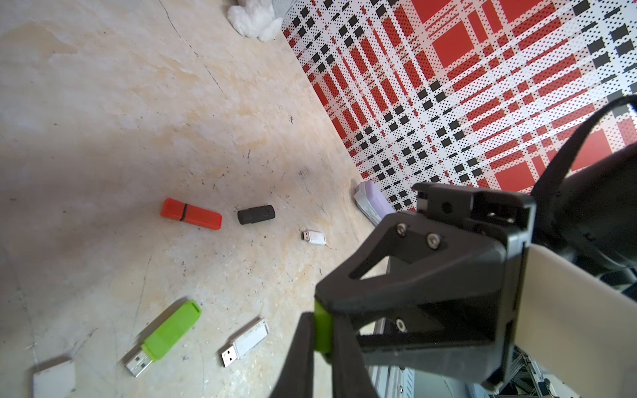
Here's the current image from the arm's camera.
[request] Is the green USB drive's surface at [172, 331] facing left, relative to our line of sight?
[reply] No
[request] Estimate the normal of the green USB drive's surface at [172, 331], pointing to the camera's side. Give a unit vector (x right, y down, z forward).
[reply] [0.76, -0.36, -0.53]
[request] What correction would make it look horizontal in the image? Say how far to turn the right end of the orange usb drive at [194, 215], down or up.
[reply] Turn it 16 degrees up
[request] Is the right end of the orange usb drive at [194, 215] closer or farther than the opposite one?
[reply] Farther
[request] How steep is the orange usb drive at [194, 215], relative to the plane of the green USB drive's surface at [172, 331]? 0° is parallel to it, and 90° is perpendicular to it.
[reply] 3 degrees
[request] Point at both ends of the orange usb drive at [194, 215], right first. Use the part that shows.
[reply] [222, 223] and [162, 206]
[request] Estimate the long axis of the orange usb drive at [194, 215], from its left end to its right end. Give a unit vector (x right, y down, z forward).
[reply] [0.68, 0.33, 0.65]
